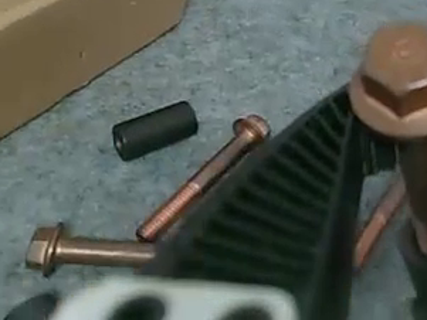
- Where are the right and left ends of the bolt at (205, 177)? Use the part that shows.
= (264, 119) and (140, 241)
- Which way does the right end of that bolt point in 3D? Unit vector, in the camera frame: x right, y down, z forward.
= x=0.65, y=-0.65, z=0.40
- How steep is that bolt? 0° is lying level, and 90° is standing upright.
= 6 degrees
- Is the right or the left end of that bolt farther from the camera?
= right
